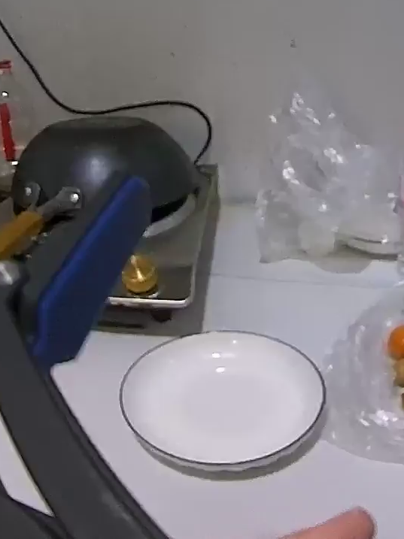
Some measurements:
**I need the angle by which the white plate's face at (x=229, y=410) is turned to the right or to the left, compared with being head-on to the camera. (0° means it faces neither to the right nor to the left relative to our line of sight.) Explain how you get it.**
Normal (right, down, forward): (-0.09, -0.86, -0.51)
Result: 8° left

